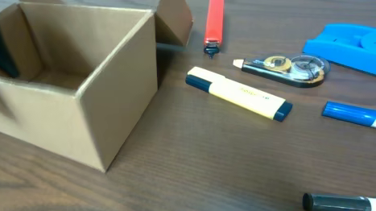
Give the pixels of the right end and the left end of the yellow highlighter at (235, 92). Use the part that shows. (287, 114) and (188, 72)
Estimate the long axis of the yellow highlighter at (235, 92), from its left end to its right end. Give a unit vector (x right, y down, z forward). [0.81, 0.42, -0.40]
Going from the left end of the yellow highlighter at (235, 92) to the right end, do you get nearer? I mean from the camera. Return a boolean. true
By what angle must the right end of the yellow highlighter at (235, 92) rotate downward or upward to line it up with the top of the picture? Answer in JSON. {"turn": "up", "degrees": 23}
